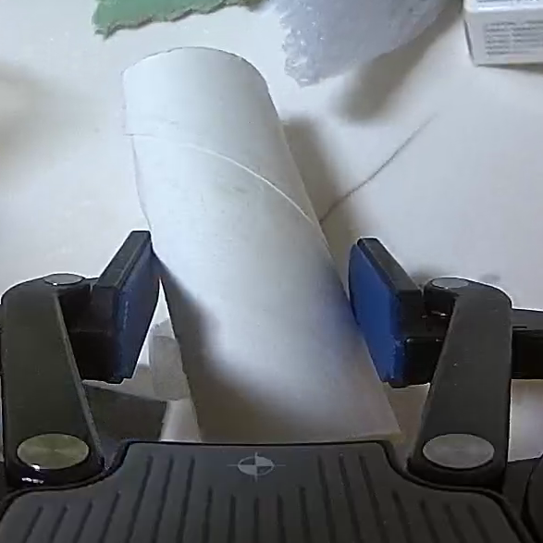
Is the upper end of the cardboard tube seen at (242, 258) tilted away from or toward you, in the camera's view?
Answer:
away from me
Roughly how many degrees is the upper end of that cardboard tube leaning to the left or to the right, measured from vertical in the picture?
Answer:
to the left by 16°
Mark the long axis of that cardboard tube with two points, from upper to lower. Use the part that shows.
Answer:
(183, 45) and (305, 467)
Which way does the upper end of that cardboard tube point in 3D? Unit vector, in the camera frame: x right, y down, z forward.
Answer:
x=-0.26, y=-0.84, z=0.47
